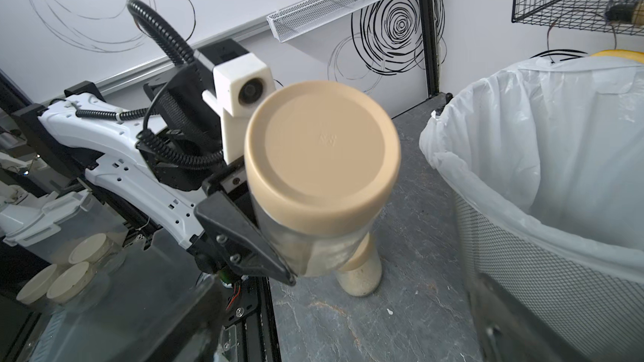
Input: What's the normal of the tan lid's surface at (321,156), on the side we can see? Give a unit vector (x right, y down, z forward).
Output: [0.09, -0.40, -0.91]
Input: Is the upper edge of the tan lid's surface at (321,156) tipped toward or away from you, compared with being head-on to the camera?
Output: Away
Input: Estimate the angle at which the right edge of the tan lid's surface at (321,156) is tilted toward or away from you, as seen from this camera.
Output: Away by 6°
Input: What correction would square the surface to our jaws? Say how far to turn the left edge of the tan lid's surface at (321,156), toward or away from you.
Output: Turn it away from me by 11°
